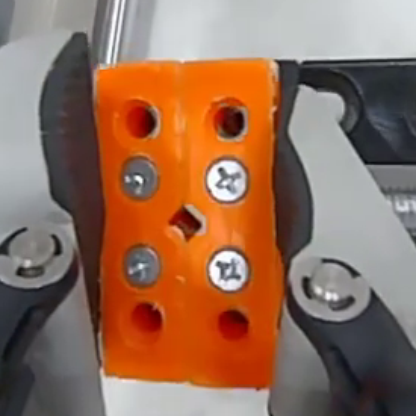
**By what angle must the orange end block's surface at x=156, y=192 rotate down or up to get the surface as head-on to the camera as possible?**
Turn it 3° up.

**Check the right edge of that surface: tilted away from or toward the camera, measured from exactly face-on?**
Toward.

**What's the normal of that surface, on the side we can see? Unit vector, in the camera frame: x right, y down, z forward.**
[-0.20, 0.07, -0.98]

